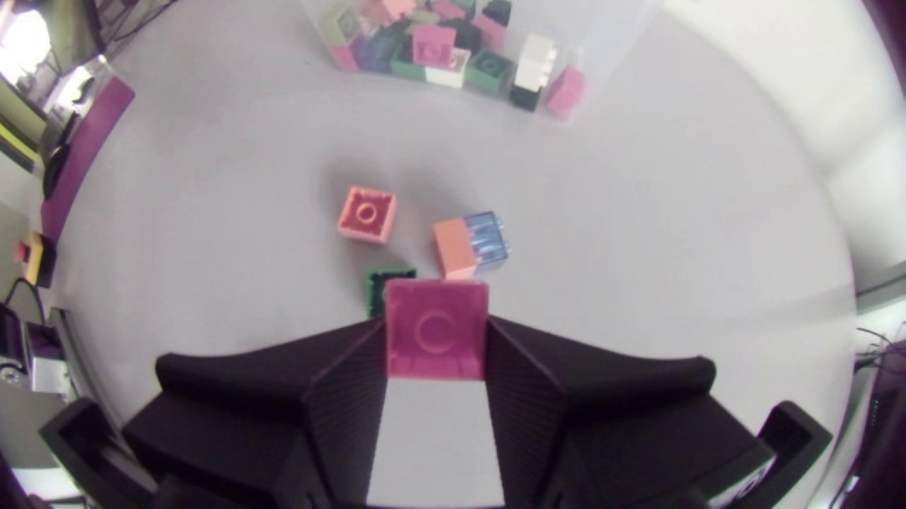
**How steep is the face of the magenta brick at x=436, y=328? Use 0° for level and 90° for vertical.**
11 degrees

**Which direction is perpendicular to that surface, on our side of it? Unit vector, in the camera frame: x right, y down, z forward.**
[0.03, -0.05, -1.00]

